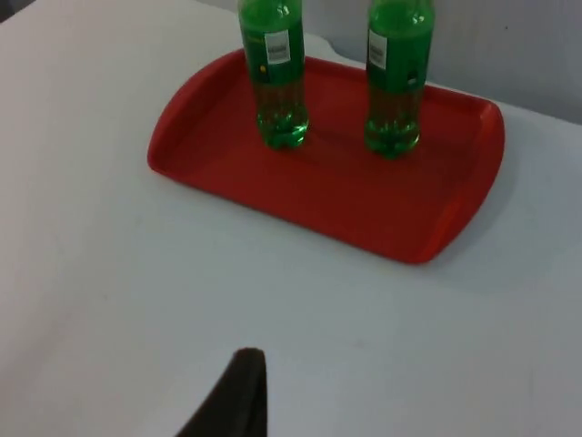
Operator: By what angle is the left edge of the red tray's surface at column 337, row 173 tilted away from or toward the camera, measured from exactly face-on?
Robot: Away from the camera by 1°
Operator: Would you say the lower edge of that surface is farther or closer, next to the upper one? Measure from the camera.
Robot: Closer
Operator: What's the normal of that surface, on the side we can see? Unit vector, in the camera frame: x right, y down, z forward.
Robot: [-0.08, -0.64, -0.77]
